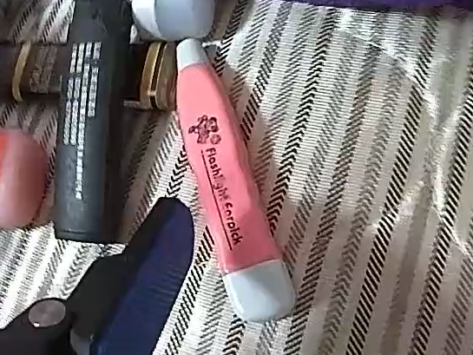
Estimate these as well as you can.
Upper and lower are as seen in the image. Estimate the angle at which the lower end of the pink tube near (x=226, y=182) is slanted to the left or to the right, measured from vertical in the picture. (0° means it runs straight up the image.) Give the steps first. Ends: lower (x=273, y=320); upper (x=186, y=41)
Result: 17° right
